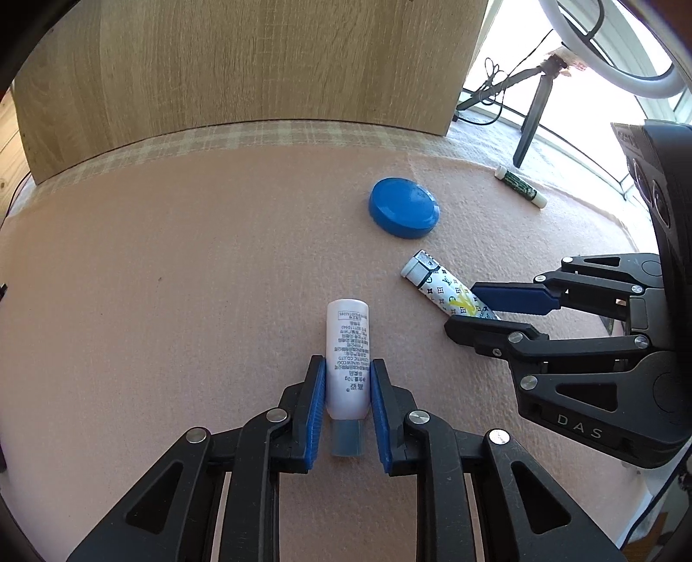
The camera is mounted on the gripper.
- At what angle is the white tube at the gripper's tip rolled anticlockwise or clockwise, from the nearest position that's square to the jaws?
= Anticlockwise by 2°.
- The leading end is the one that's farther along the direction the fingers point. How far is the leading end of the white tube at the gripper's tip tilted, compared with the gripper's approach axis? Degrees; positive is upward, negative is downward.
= 56
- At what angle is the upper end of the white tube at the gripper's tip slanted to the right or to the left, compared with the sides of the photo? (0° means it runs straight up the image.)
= Left by 2°.
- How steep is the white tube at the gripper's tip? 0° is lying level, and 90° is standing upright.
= 6°.
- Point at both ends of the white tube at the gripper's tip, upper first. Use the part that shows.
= 344,298 and 350,456
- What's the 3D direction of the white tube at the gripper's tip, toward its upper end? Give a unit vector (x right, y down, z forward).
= x=-0.03, y=-0.93, z=0.37
